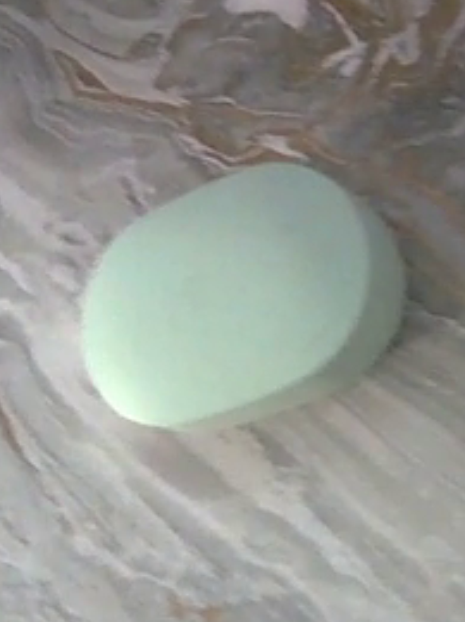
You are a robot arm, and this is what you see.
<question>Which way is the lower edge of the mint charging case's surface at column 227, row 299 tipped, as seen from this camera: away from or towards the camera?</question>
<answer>Towards.</answer>
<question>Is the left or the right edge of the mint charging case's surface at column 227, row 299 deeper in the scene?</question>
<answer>Left.</answer>
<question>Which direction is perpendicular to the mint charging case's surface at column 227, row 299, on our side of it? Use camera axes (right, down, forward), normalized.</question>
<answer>[-0.48, -0.16, -0.86]</answer>
